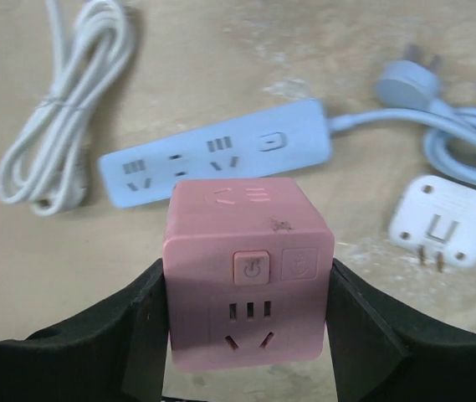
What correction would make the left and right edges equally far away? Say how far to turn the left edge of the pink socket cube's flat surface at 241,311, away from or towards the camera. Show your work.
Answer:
Normal (right, down, forward): x=0.08, y=0.32, z=-0.95
Result: turn it 6 deg away from the camera
